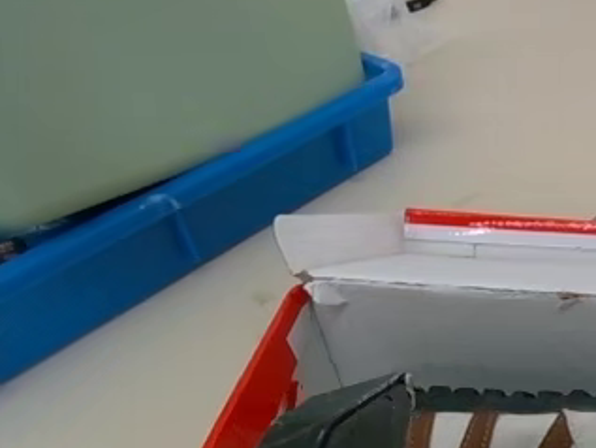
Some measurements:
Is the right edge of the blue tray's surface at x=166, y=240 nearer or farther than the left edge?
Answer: farther
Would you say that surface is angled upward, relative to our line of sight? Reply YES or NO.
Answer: NO
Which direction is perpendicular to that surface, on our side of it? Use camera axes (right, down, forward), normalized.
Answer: [0.64, 0.45, -0.62]
